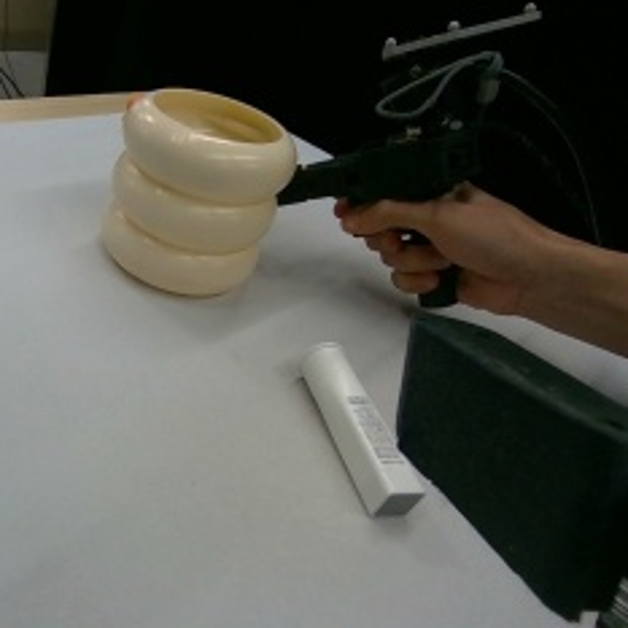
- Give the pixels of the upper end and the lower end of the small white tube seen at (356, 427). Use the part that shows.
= (313, 348) and (404, 513)
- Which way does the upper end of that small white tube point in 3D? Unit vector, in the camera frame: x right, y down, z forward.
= (-0.37, -0.65, 0.66)
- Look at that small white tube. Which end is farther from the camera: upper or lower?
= The upper end
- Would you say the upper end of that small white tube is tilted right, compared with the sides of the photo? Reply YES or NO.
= NO
